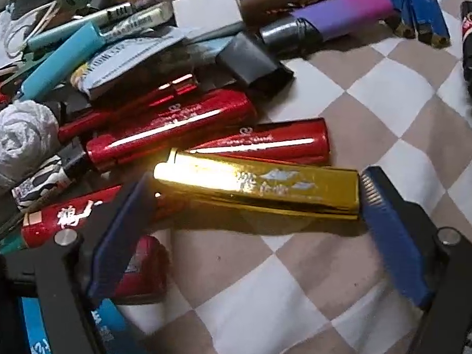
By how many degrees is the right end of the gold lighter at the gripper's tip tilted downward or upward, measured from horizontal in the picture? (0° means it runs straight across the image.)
9° downward

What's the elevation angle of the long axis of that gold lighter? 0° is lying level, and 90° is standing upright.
2°

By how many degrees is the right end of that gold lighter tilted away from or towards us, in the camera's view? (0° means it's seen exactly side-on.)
4° towards us

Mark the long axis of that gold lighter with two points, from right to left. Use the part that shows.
(360, 198) and (154, 167)

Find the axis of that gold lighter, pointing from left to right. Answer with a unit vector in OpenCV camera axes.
(0.98, 0.16, -0.13)

